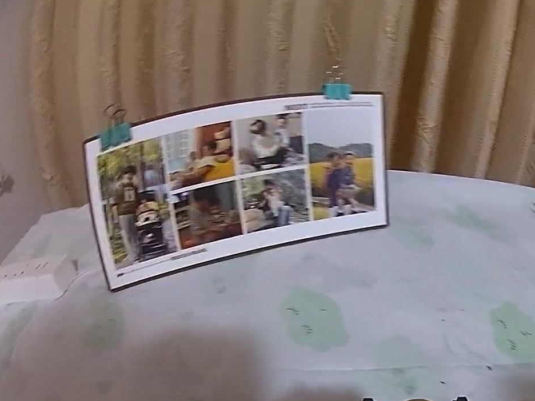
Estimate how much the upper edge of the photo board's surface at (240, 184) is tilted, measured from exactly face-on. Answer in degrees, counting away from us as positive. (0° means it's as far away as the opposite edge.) -2
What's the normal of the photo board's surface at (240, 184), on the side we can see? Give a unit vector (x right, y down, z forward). [0.13, 0.08, -0.99]
